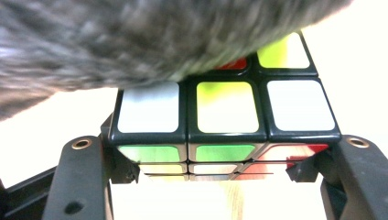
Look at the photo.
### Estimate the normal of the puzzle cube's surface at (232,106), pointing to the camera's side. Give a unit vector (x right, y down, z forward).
(-0.01, -0.48, -0.88)

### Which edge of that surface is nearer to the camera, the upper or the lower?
the lower edge

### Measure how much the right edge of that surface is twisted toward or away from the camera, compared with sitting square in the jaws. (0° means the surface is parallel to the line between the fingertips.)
0°

